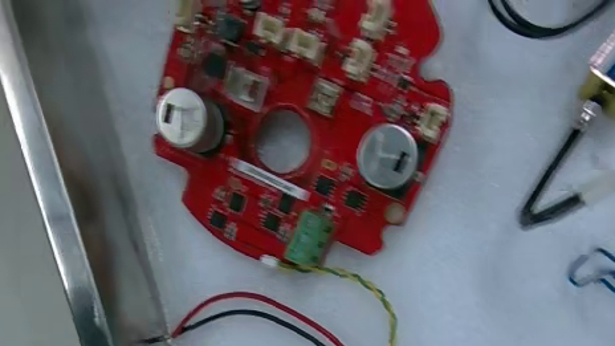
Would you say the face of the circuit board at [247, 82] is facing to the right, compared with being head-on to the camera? no
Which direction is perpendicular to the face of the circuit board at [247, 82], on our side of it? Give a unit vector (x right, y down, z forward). x=-0.24, y=-0.03, z=-0.97
